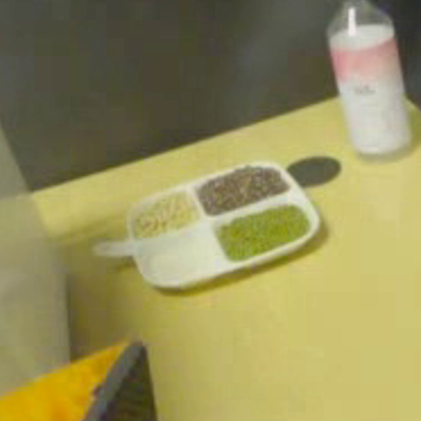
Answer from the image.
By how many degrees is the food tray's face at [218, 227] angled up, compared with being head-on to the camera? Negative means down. 49
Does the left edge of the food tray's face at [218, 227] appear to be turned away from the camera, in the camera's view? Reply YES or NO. YES
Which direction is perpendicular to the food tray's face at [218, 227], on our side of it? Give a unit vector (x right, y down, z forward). (-0.30, -0.74, -0.60)
